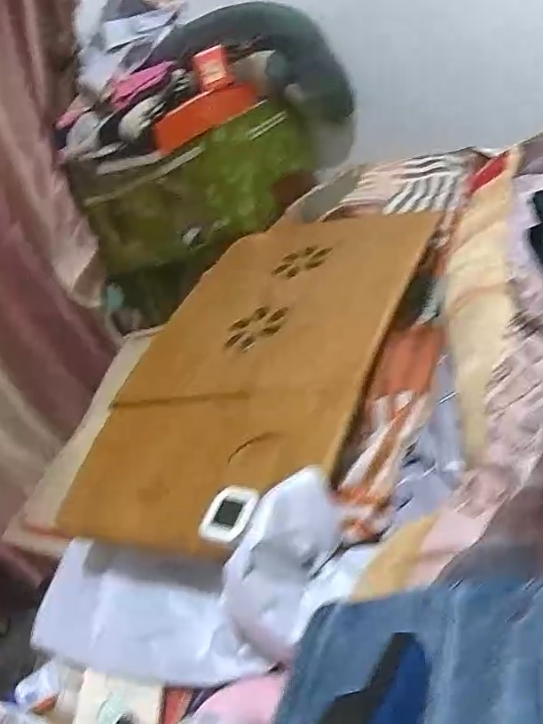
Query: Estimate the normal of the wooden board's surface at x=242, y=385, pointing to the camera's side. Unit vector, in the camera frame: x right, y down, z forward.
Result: [-0.38, -0.74, -0.55]
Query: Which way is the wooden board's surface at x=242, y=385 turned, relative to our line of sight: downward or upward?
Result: upward
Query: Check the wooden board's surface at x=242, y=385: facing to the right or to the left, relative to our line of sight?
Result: to the left
